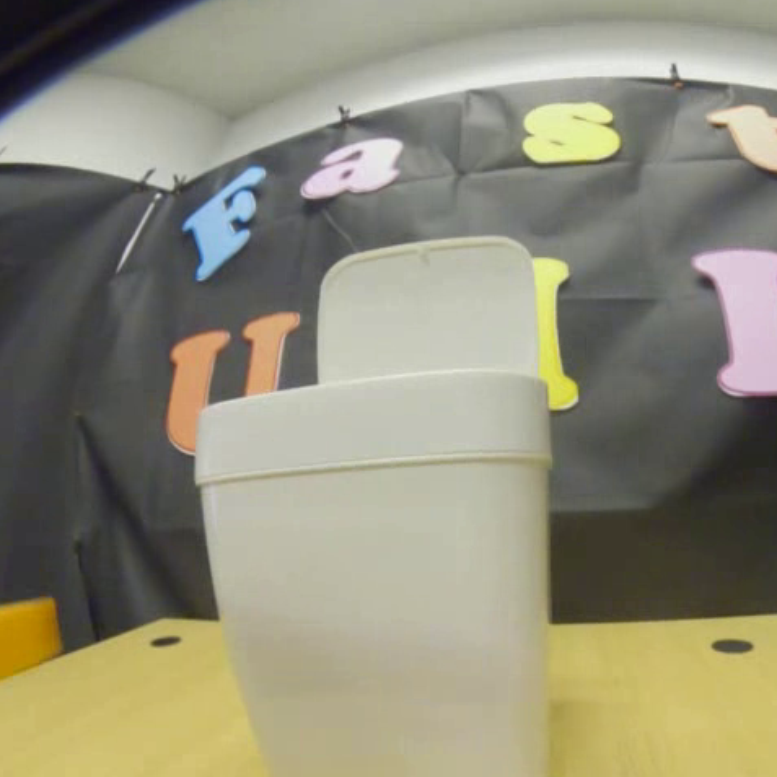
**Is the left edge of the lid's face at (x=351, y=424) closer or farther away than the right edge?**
farther away

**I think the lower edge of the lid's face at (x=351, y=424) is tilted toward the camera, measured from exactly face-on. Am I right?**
yes

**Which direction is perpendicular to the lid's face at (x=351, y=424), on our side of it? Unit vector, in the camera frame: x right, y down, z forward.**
(-0.23, -0.25, -0.94)

